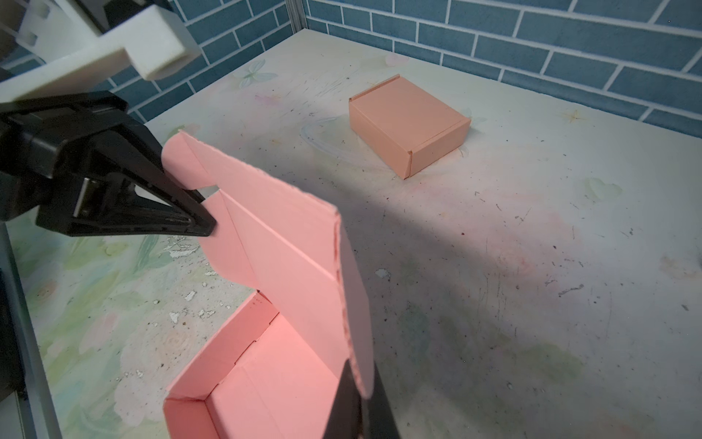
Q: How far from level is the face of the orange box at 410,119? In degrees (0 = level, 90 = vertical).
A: 0°
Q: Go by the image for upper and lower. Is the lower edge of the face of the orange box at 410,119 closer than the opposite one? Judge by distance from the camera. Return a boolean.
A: True
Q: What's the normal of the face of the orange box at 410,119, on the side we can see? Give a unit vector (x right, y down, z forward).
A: x=-0.12, y=-0.58, z=-0.81
